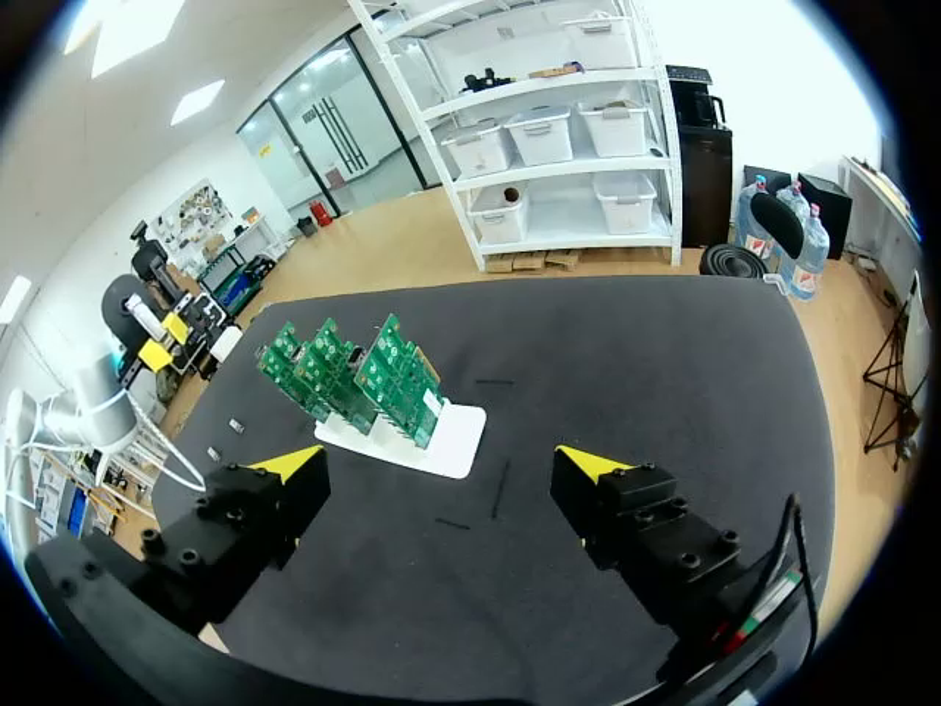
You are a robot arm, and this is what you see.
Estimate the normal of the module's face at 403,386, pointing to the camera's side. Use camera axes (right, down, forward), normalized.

x=0.91, y=0.02, z=-0.41

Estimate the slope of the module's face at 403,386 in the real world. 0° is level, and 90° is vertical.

90 deg

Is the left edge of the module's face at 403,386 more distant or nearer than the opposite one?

nearer

